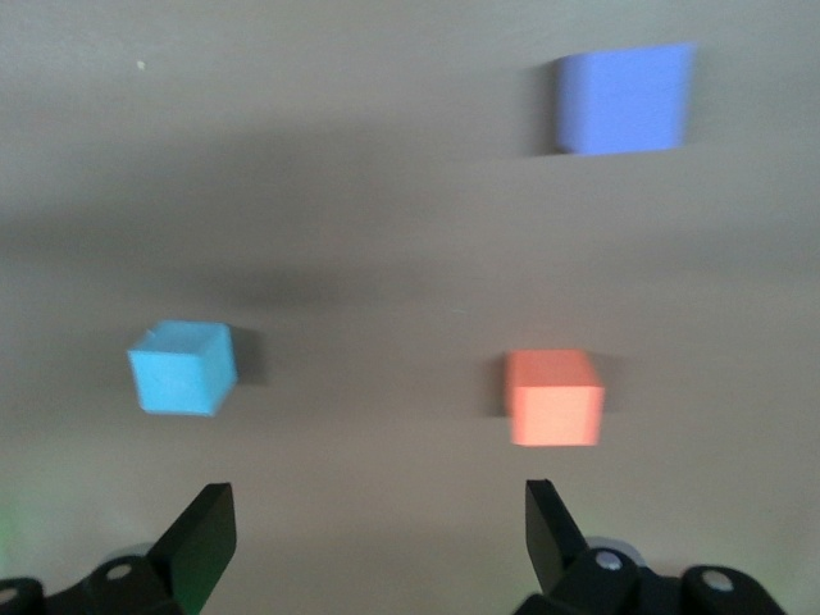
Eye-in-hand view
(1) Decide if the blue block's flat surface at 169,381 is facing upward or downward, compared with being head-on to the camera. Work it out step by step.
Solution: Normal (right, down, forward): [-0.05, 0.38, -0.92]
Result: downward
